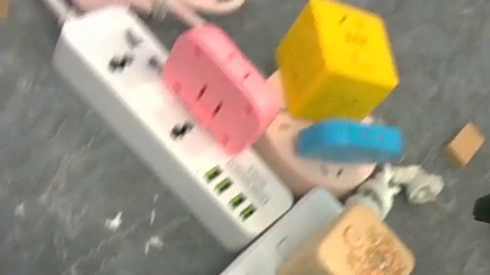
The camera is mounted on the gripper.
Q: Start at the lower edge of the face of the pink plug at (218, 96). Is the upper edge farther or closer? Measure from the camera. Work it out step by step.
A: Normal (right, down, forward): [-0.62, 0.47, -0.63]
Result: Closer
